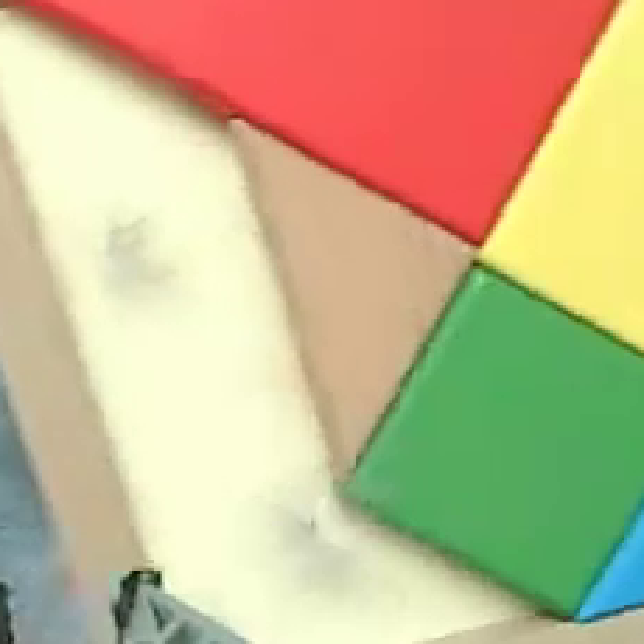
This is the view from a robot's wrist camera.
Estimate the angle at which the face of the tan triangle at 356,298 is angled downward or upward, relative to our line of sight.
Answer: 4° down
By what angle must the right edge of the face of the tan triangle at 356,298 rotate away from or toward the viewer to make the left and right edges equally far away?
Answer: turn it 9° toward the viewer
